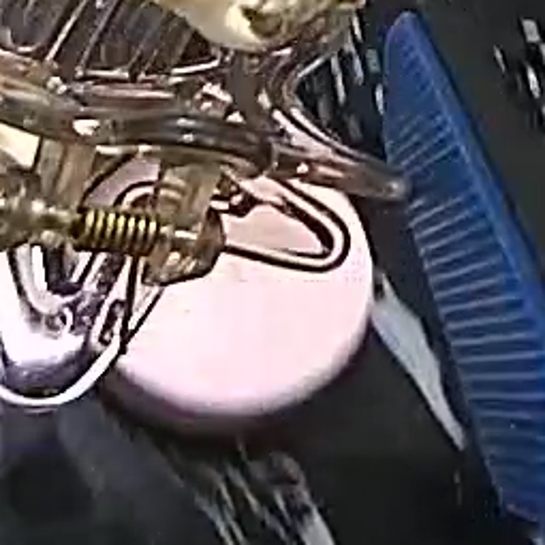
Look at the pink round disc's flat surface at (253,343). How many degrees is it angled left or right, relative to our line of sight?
13 deg right
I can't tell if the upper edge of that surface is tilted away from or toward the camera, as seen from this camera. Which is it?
away from the camera
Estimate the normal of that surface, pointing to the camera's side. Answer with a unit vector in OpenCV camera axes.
x=0.23, y=-0.31, z=-0.92
